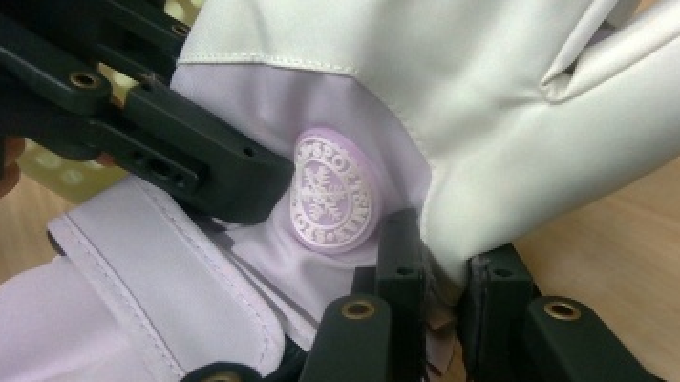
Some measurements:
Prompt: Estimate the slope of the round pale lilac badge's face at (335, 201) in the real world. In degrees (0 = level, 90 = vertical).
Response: 57°

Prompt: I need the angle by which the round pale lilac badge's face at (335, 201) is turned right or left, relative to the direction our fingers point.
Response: 3° right

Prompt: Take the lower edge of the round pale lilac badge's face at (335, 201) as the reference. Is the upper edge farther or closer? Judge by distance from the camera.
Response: Closer

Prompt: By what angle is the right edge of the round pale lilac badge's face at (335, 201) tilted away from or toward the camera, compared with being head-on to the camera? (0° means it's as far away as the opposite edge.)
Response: 5° toward

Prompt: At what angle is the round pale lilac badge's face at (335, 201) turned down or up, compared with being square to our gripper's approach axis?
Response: 5° down

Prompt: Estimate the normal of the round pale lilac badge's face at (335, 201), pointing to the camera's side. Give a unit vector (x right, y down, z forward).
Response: [-0.07, 0.30, -0.95]

